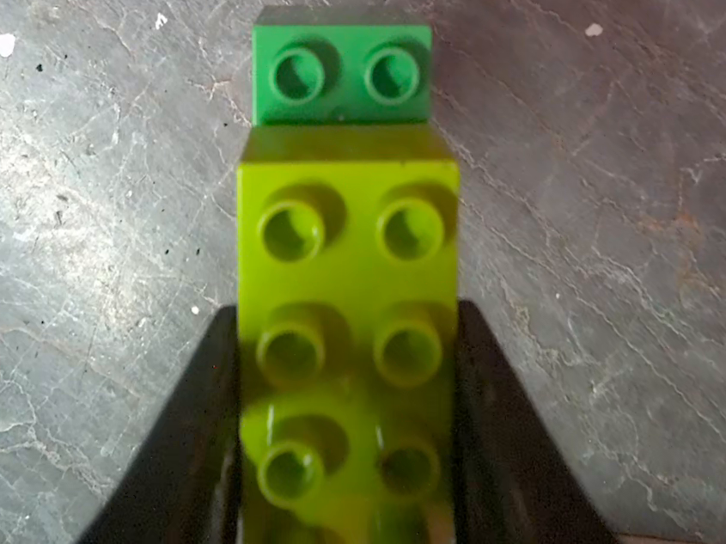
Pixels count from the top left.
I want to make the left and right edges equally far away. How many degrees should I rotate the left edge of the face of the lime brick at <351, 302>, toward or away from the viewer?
Turn it away from the viewer by 5°
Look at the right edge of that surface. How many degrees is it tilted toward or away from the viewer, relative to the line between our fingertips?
Away from the viewer by 4°
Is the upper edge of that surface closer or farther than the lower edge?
Closer
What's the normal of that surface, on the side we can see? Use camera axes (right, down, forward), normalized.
x=0.10, y=0.42, z=-0.90
